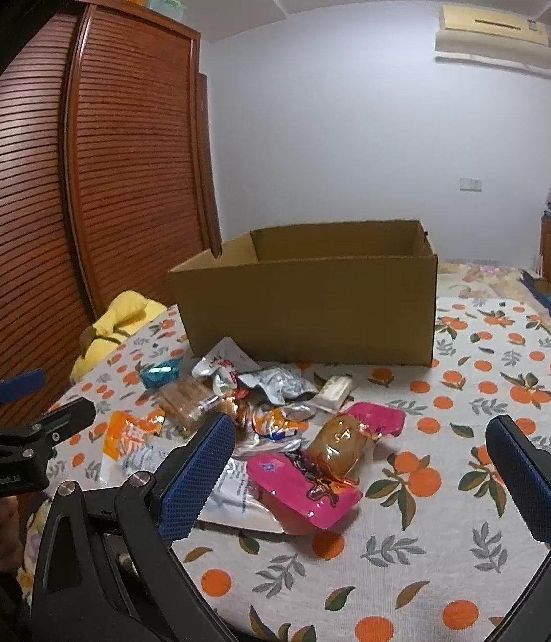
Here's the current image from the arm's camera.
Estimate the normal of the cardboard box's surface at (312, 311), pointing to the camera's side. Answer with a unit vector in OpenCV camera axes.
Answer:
[-0.34, 0.50, -0.80]
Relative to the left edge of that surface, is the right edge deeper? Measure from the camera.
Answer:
No.
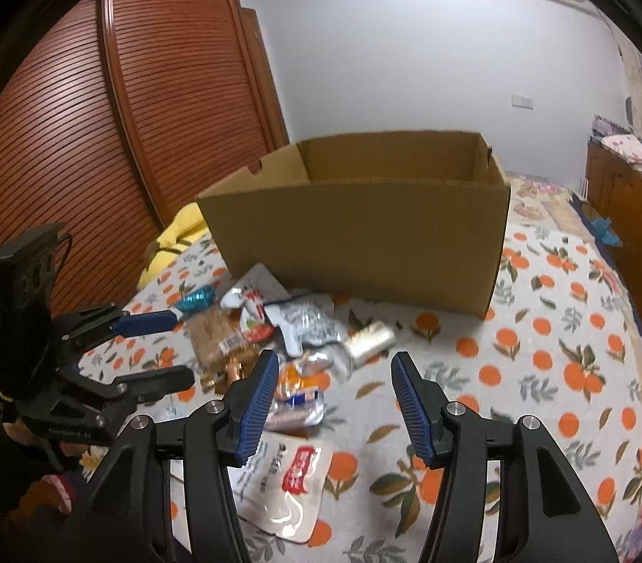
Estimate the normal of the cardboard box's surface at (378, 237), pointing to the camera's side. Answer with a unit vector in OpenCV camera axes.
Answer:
[-0.42, 0.67, -0.61]
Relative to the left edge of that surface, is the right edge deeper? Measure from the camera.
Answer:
No.
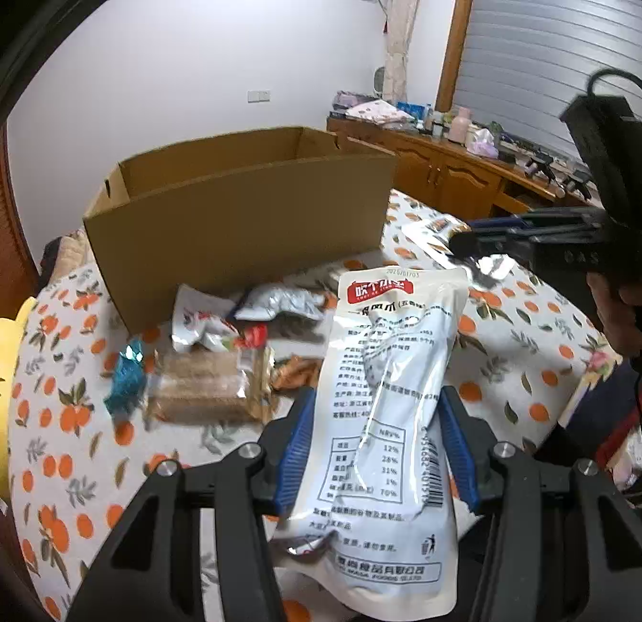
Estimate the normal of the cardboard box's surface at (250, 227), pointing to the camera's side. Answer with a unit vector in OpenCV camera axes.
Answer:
[0.52, 0.63, -0.58]
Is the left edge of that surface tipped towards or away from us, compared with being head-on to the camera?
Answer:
Towards us.
